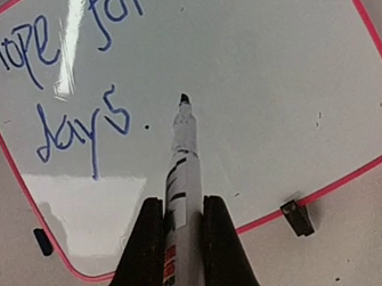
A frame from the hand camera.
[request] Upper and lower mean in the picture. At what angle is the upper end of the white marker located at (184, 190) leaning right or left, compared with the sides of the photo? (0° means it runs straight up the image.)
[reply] 2 degrees right
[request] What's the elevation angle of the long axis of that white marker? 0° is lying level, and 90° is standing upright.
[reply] 25 degrees
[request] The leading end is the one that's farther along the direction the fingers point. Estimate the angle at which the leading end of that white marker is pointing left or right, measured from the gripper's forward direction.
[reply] 1 degree right
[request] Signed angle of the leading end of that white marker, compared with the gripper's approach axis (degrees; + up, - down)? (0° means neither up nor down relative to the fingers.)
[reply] -11
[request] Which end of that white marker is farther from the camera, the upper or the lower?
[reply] The upper end
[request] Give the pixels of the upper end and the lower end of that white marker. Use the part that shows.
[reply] (187, 95) and (181, 285)
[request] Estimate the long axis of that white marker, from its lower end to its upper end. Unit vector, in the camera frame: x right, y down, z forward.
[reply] [0.01, -0.57, 0.82]
